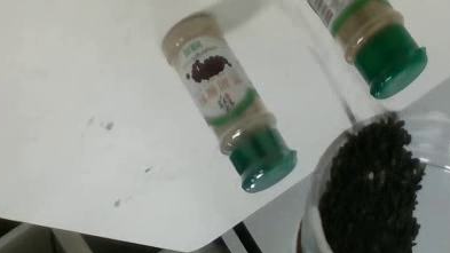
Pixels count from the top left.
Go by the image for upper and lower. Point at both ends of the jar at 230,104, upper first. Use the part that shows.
182,20 and 274,183
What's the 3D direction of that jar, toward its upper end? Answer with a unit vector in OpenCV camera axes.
(-0.46, -0.82, 0.35)
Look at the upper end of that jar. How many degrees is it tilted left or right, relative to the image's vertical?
29° left
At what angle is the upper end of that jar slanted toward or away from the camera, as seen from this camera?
22° away from the camera
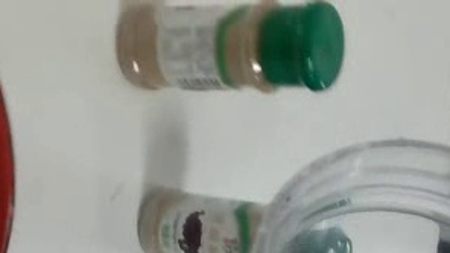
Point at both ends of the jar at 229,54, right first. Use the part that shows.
343,52 and 116,55
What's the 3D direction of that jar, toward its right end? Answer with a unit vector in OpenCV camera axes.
(0.84, 0.03, -0.53)
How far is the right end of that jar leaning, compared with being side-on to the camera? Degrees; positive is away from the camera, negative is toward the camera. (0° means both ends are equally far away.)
-33
